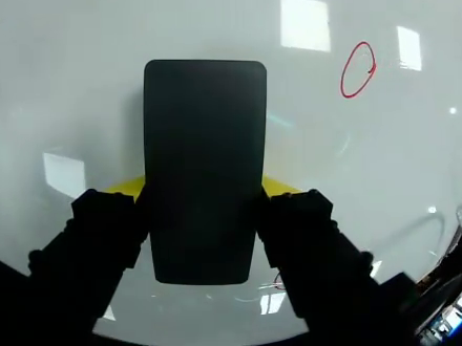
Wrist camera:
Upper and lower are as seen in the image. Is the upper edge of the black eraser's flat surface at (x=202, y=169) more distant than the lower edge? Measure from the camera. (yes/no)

No.

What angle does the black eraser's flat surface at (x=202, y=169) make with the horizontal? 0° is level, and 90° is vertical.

0°.

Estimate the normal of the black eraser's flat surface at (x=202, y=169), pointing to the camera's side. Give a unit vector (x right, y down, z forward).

[0.13, 0.33, -0.94]

